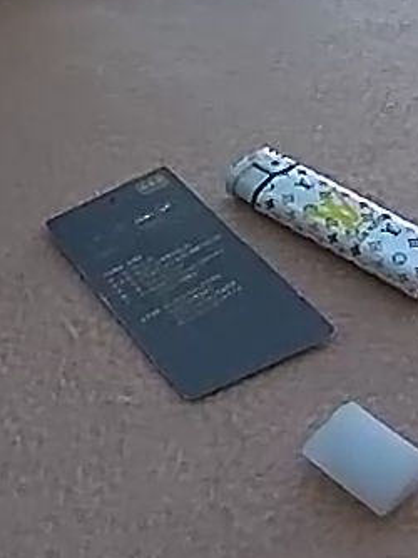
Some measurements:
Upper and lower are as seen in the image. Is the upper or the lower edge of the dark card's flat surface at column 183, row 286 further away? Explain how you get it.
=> Normal (right, down, forward): [-0.10, -0.66, -0.74]
Result: The upper edge.
